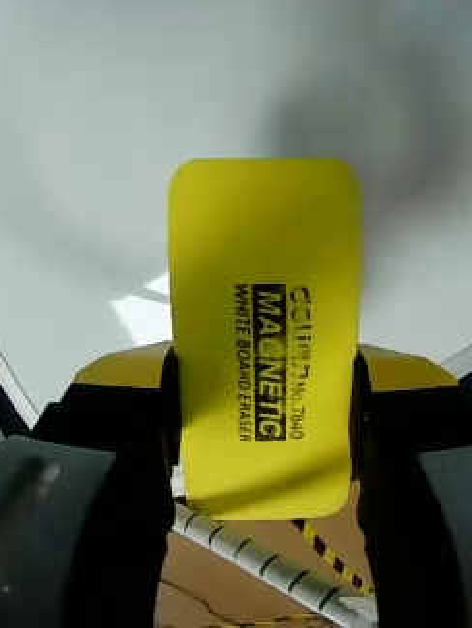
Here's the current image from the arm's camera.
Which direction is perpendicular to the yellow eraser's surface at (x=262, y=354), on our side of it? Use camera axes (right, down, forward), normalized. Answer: (-0.03, 0.22, -0.97)
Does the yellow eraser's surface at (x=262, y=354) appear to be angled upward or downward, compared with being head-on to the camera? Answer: Downward
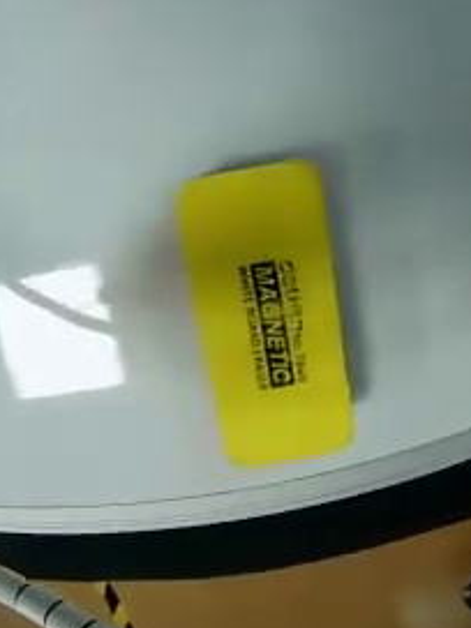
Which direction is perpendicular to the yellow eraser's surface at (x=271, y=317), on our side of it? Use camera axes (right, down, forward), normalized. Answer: (-0.04, 0.24, -0.97)
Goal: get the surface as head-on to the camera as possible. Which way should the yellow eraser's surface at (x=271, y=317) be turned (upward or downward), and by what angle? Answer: Turn it upward by 14 degrees
